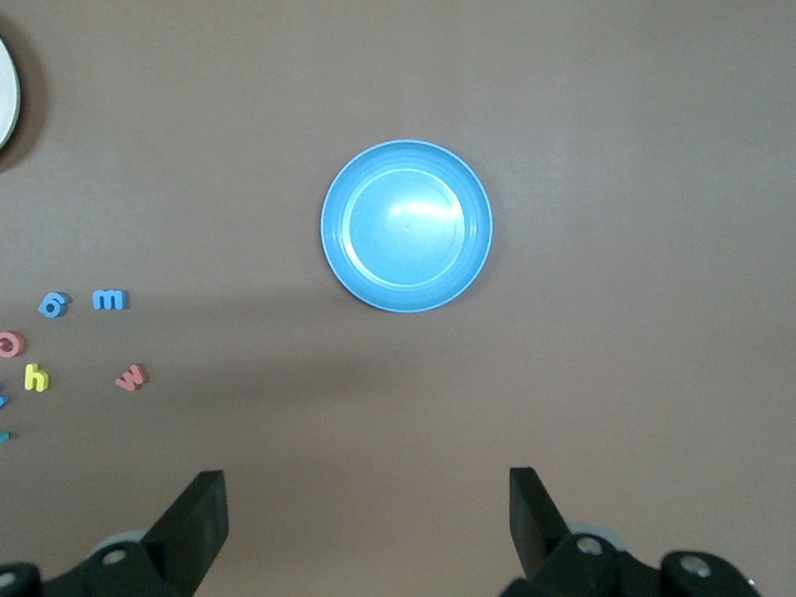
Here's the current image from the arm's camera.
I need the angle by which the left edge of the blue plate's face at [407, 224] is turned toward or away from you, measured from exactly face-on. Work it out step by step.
Normal (right, down, forward): (-0.02, 0.12, -0.99)
Result: 0°

